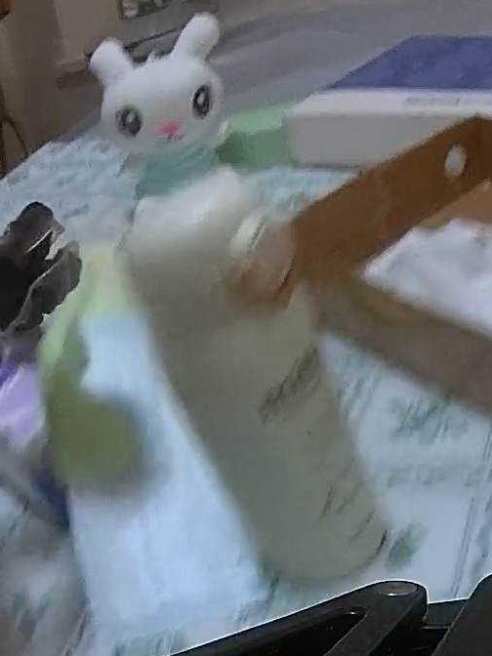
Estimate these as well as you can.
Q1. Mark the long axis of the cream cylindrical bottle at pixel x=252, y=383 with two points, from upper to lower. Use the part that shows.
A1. x=186, y=182 and x=338, y=578

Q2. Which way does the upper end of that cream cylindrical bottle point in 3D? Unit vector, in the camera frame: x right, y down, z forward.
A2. x=-0.31, y=-0.84, z=-0.45

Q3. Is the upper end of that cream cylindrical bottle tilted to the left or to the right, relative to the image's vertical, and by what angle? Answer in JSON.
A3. {"direction": "left", "degrees": 21}

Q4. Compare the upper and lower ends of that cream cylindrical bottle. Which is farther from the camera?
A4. the lower end

